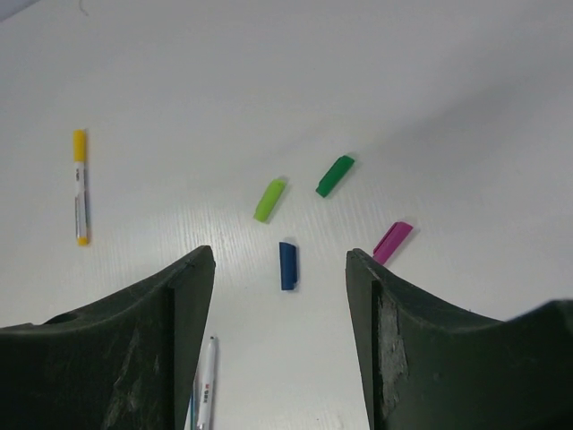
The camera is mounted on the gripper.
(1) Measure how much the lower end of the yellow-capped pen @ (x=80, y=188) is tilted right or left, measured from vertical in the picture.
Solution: 1° right
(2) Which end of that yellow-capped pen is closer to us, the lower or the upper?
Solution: the lower end
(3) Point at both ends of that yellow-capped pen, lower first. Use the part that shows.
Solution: (x=82, y=245) and (x=79, y=129)
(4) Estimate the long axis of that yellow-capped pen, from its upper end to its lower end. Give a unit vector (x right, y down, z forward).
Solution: x=0.18, y=0.95, z=-0.27
